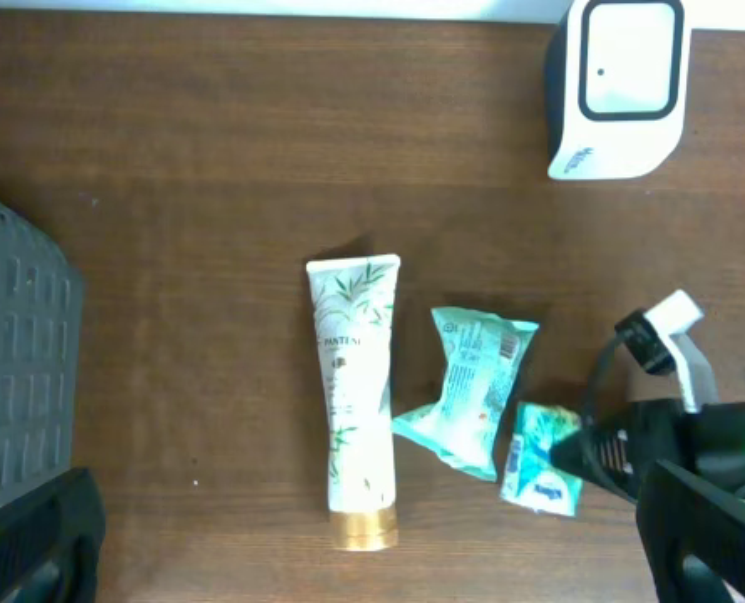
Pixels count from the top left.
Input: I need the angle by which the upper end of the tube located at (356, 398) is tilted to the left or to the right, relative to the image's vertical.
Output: 4° to the left
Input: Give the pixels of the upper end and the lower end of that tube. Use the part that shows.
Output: (346, 258) and (368, 550)
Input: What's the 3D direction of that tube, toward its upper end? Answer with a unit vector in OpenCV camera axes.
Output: x=-0.08, y=-0.98, z=0.20
